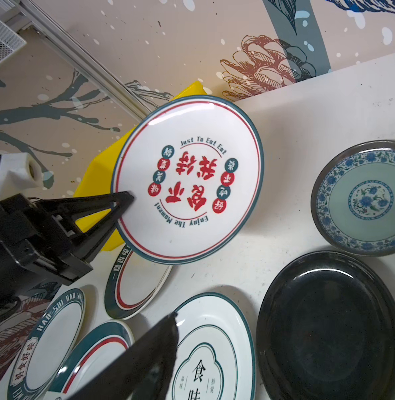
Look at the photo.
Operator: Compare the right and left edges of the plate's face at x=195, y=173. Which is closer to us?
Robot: right
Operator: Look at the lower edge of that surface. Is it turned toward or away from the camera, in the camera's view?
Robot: toward
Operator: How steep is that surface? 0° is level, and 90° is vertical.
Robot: 30 degrees
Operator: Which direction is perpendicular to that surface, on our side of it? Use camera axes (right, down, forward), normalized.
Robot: (-0.61, -0.07, -0.79)
